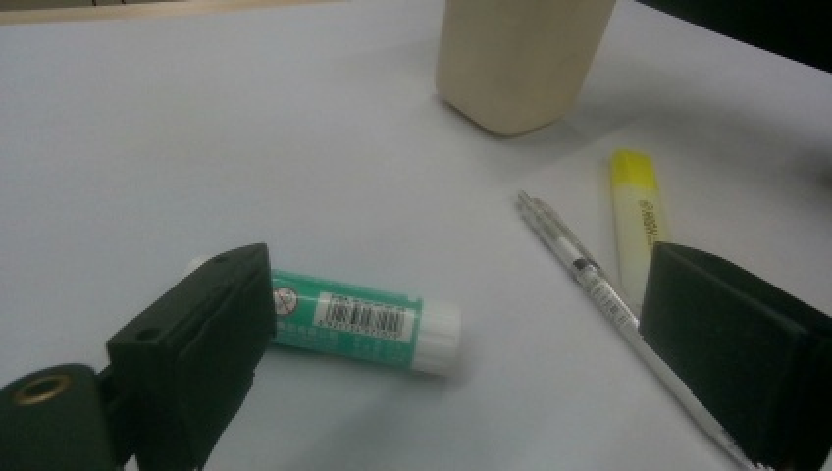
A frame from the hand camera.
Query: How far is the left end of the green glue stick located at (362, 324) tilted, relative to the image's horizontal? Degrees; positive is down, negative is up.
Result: -11
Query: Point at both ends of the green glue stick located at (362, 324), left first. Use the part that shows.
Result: (263, 305) and (458, 342)
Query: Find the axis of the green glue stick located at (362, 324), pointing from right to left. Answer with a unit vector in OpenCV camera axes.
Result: [-0.98, -0.18, 0.00]
